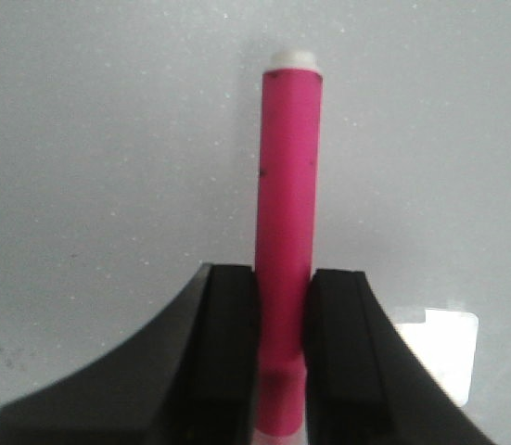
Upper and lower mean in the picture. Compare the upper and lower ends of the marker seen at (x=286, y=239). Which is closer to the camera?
upper
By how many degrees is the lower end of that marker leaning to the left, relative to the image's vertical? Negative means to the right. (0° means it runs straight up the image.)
3
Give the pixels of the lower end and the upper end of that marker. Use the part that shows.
(x=276, y=444) and (x=294, y=51)
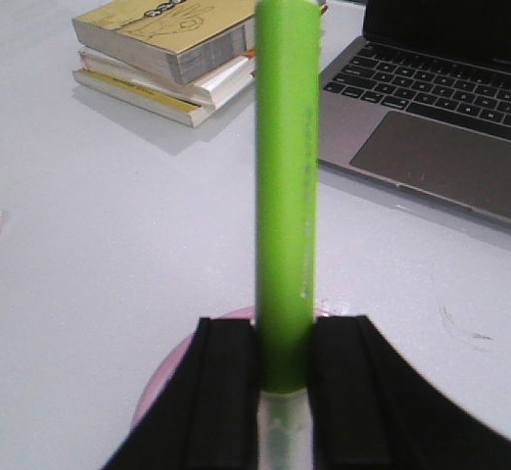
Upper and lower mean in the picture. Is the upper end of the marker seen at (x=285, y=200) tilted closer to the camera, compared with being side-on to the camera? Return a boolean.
true
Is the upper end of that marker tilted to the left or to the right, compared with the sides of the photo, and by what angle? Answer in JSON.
{"direction": "none", "degrees": 0}
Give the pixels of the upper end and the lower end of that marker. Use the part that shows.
(x=284, y=0) and (x=285, y=393)
